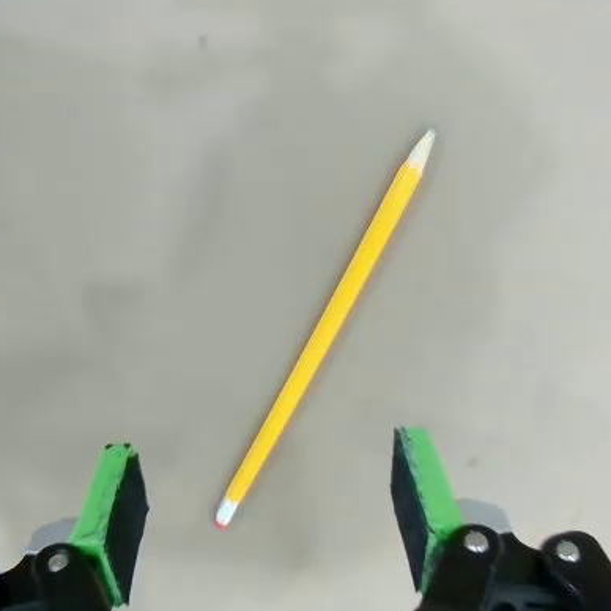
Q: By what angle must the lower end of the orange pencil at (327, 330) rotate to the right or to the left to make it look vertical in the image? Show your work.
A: Ends: lower (216, 526); upper (432, 130)
Result: Turn it to the right by 29°.
